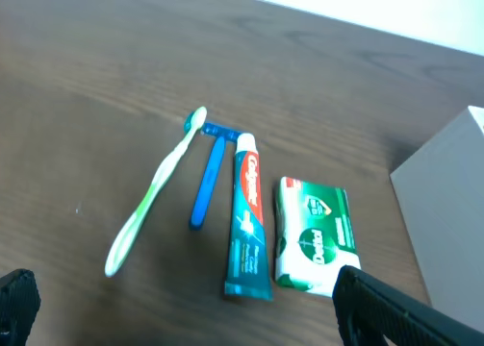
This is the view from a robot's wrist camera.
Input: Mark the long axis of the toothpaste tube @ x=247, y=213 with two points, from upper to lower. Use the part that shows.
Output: x=246, y=133 and x=248, y=298
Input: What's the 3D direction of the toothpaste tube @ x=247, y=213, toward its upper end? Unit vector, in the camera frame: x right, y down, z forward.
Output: [-0.01, -0.84, 0.54]
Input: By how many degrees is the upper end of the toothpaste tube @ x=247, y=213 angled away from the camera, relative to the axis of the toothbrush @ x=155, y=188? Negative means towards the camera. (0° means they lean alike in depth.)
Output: -10
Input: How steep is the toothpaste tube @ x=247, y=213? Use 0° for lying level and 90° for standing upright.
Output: 6 degrees.
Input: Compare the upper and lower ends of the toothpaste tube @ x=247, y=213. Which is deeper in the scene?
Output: Upper.
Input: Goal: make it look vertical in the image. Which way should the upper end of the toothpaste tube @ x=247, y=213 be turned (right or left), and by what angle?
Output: Turn it right by 1 degree.
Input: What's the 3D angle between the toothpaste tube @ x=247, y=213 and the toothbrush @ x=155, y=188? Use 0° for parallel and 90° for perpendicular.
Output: 20 degrees.
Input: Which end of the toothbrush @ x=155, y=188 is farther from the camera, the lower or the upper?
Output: Upper.
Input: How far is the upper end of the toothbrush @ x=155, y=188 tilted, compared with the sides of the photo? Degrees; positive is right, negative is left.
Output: 32
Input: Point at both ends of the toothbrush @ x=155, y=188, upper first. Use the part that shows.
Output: x=205, y=107 and x=103, y=273
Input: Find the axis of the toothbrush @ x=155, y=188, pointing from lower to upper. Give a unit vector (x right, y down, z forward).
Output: [0.27, -0.69, 0.67]
